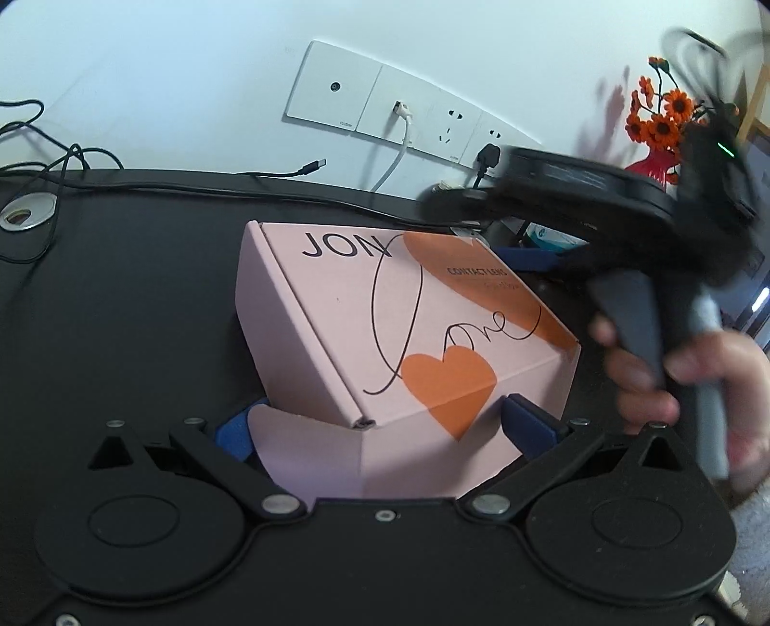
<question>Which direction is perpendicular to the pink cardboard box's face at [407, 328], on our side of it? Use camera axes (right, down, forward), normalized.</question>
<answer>(0.32, -0.71, -0.63)</answer>
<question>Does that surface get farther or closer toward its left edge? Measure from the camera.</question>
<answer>closer</answer>
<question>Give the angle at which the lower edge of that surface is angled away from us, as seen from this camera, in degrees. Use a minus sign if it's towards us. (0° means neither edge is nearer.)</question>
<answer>-47</answer>
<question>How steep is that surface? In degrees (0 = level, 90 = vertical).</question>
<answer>5 degrees</answer>
